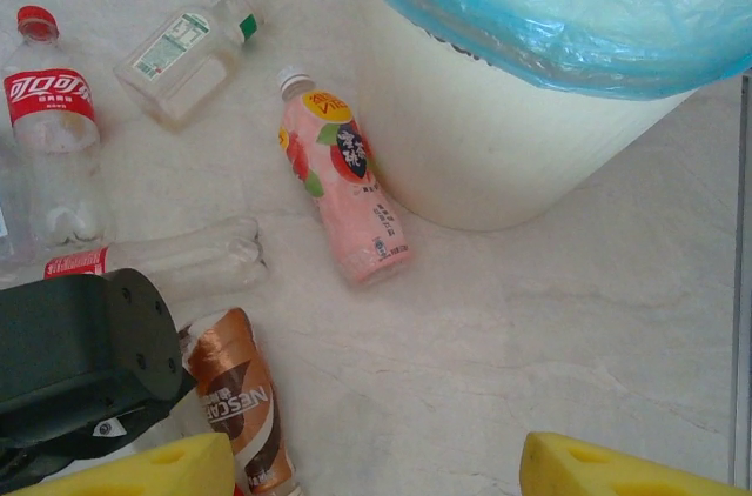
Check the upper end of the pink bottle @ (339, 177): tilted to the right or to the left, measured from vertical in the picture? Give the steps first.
Ends: upper (289, 67); lower (385, 277)
Result: left
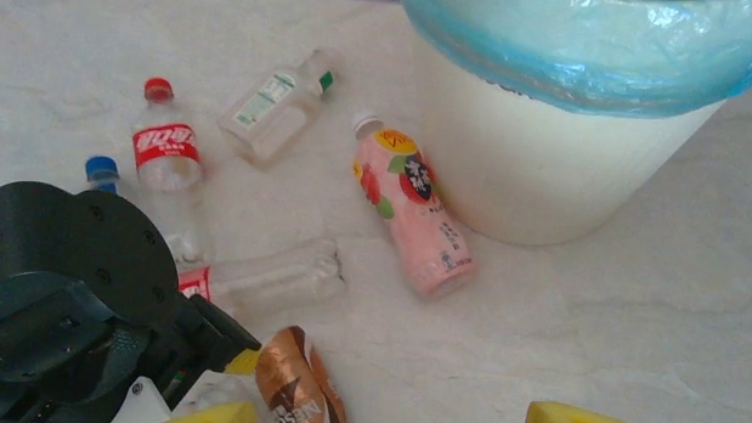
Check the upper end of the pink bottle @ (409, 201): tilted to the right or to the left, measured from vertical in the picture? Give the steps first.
Ends: upper (365, 110); lower (453, 290)
Result: left
